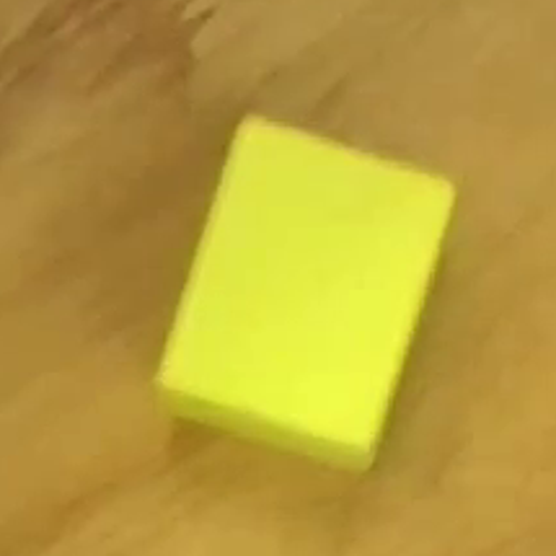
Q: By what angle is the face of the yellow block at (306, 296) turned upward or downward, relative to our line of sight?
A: Up by 8 degrees.
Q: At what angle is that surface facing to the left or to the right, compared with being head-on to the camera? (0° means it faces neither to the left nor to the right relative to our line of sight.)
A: Right by 7 degrees.
